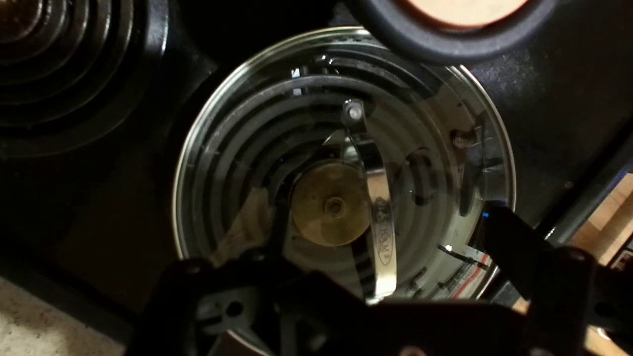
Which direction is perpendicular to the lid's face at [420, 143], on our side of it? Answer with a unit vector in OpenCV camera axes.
(0.14, 0.19, -0.97)

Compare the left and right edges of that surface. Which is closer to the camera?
Left

